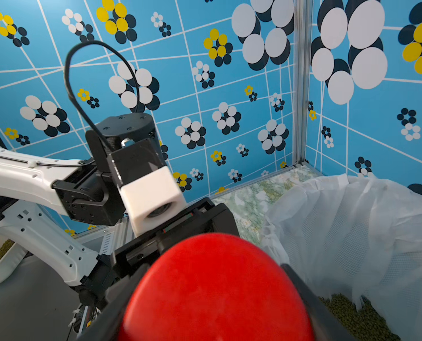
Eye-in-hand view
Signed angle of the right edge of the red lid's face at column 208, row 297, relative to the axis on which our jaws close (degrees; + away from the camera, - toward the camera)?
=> 2
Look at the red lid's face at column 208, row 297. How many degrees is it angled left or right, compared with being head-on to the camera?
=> 2° right
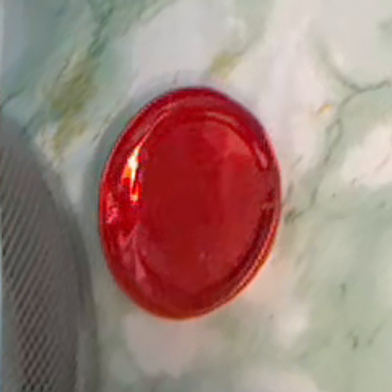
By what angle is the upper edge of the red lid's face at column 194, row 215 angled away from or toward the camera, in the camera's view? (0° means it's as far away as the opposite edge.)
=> 7° away
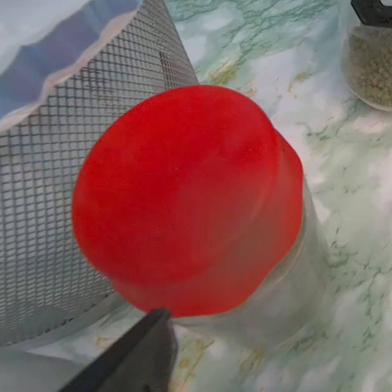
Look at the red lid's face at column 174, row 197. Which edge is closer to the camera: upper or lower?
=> lower
